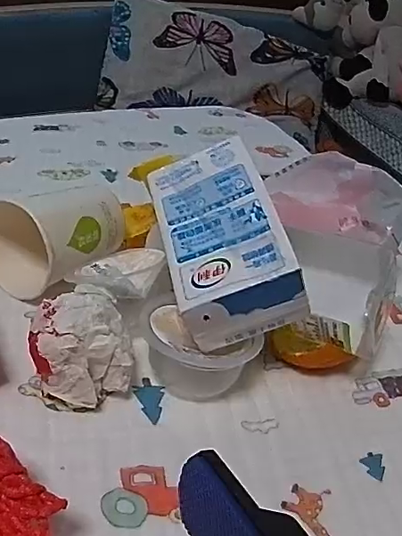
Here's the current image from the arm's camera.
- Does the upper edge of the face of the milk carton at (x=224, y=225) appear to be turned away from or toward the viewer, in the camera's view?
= Away from the viewer.
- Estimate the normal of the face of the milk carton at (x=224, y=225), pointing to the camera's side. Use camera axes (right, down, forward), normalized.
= (-0.30, -0.56, -0.77)
